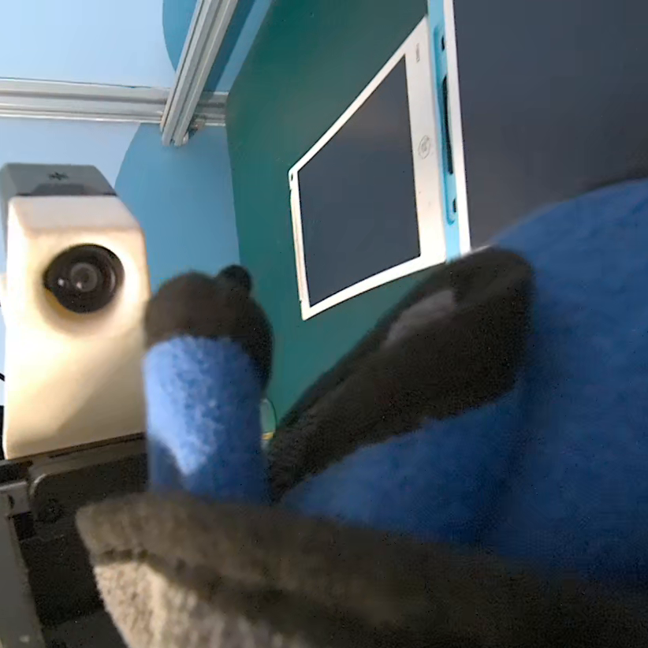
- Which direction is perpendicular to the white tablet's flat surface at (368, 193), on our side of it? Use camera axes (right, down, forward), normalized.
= (-0.90, 0.04, -0.44)
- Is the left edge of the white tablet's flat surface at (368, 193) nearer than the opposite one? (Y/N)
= N
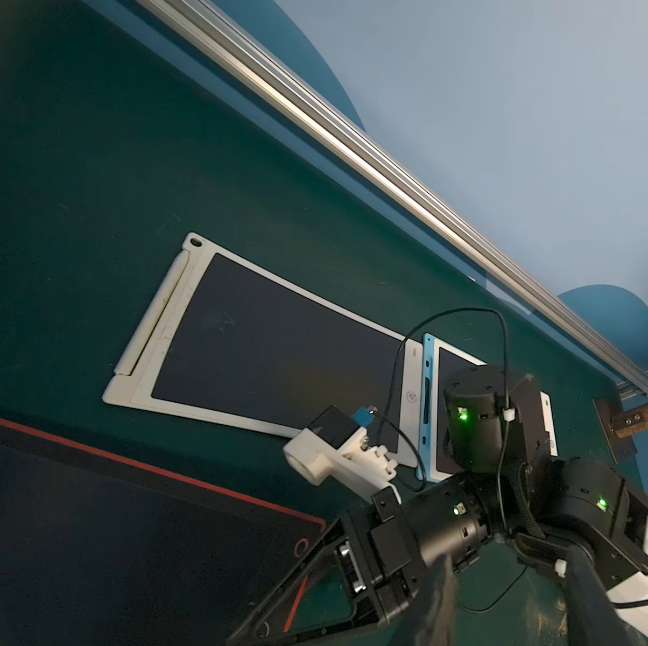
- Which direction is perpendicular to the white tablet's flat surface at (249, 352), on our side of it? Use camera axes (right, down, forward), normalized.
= (0.40, -0.44, -0.80)
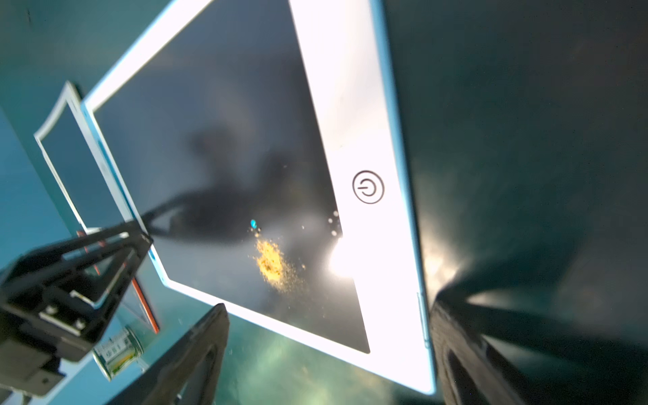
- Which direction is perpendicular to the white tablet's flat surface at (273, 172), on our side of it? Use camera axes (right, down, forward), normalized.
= (-0.51, 0.38, -0.78)
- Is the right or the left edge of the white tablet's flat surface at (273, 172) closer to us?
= the right edge
